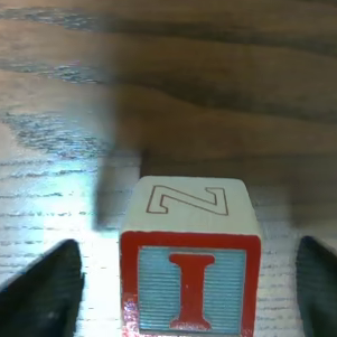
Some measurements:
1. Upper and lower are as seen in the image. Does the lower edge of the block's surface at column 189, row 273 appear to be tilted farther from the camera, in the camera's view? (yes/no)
Yes
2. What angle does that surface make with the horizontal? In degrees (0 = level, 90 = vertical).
0 degrees
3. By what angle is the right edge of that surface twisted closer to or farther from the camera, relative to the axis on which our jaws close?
Closer to the camera by 1 degree
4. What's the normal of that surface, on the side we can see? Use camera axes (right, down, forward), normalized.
(-0.07, 0.34, -0.94)
